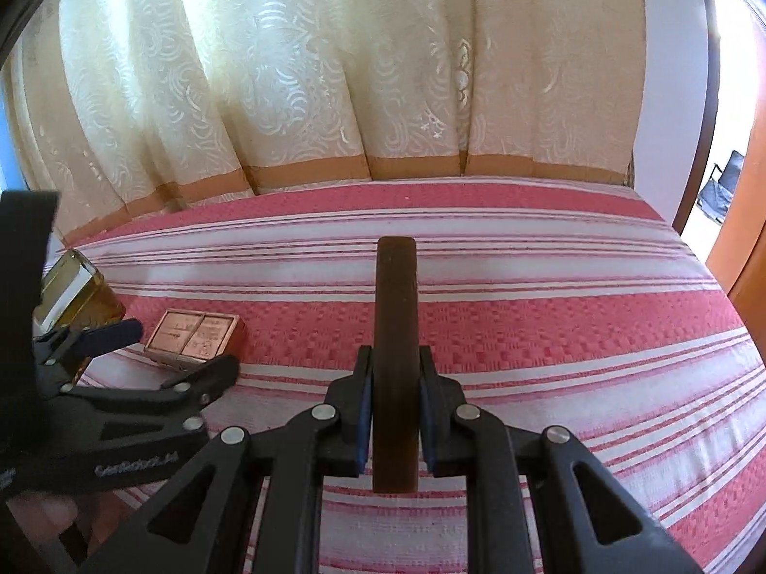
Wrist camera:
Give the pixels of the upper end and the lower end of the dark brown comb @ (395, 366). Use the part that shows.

(396, 236) and (393, 493)

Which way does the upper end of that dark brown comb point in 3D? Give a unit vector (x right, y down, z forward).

(0.02, -0.95, 0.32)

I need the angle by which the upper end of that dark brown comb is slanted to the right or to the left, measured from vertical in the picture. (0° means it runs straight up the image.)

to the right by 1 degree

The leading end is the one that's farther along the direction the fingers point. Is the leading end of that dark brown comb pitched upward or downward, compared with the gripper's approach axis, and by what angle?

upward by 55 degrees

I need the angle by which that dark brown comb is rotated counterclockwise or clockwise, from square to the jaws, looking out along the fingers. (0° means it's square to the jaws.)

clockwise by 1 degree

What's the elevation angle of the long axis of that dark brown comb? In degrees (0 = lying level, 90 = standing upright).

26 degrees

